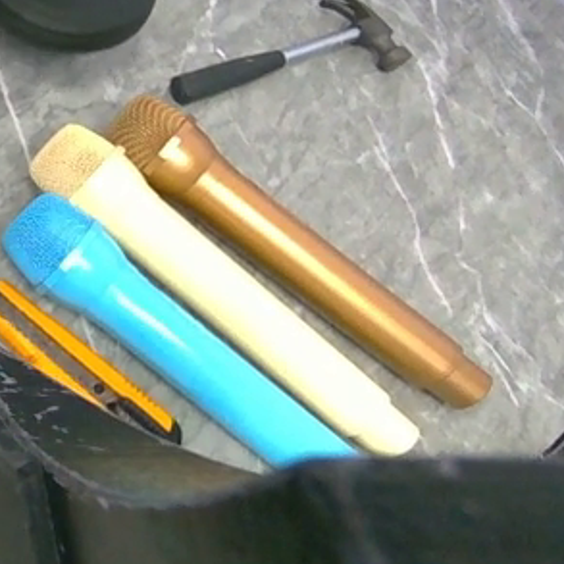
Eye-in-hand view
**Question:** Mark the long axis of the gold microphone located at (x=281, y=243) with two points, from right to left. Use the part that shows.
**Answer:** (x=478, y=399) and (x=119, y=115)

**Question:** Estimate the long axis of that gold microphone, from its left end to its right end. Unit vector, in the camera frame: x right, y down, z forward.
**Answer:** [0.70, 0.63, 0.32]

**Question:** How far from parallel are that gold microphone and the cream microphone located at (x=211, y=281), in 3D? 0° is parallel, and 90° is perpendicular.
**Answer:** 4°

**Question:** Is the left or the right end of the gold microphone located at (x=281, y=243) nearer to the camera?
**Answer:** The left end

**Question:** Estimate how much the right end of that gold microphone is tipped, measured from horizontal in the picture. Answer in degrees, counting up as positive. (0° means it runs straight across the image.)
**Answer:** -38

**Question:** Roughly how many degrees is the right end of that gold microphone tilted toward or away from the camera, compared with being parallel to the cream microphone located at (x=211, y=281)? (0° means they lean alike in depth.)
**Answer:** Away from the camera by 2°

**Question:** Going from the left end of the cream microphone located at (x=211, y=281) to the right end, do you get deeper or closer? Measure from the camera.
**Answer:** Deeper

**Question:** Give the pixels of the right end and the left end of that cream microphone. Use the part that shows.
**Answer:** (x=402, y=453) and (x=51, y=139)

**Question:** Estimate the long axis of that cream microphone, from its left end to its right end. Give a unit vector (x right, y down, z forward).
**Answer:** [0.68, 0.68, 0.29]

